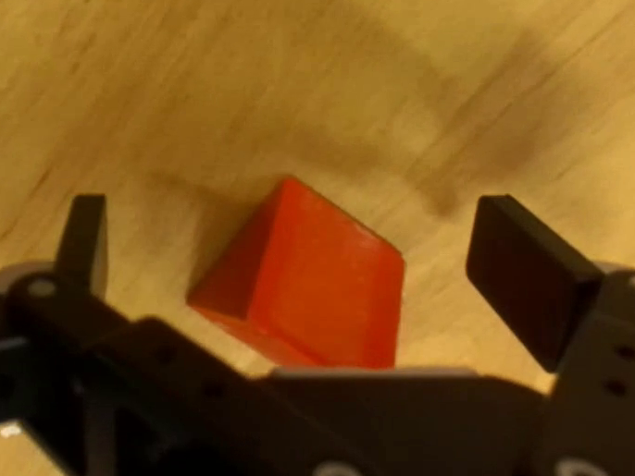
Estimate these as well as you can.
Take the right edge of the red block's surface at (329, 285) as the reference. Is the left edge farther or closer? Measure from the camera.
closer
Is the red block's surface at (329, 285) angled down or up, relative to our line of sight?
up
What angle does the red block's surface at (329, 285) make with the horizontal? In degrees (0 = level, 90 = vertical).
59°
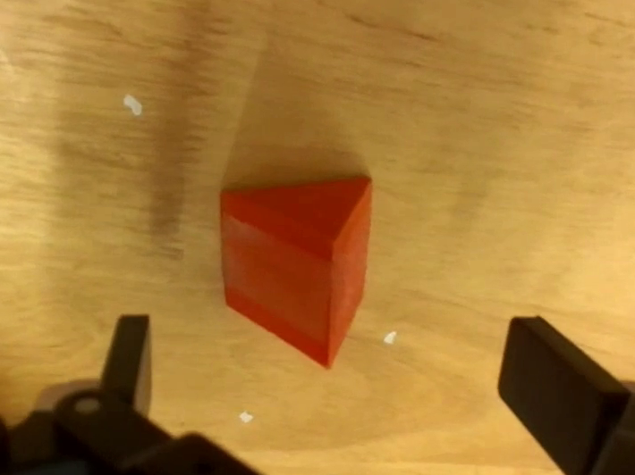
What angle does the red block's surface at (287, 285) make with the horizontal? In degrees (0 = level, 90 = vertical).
58°
